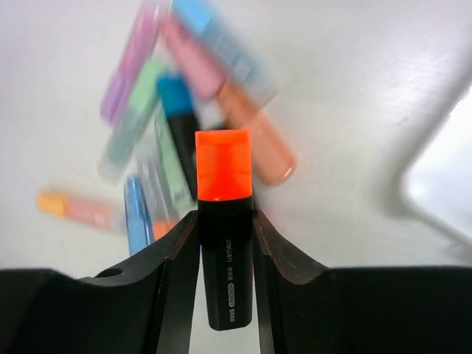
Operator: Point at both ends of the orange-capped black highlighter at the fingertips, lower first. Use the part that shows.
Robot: (230,329) and (221,130)
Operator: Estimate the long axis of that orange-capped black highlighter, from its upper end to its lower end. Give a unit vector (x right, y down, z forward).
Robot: x=0.03, y=0.99, z=0.16
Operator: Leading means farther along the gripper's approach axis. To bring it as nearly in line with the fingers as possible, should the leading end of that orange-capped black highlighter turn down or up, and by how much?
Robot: Turn it 50° down.
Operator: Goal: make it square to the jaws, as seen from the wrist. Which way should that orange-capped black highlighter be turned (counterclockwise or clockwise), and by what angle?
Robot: Turn it 1° clockwise.
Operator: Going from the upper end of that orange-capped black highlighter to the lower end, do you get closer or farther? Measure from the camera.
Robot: Farther.
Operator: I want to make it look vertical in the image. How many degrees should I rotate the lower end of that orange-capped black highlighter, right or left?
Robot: Turn it 2° left.
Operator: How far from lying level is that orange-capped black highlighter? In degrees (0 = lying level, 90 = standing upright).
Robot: 8°.
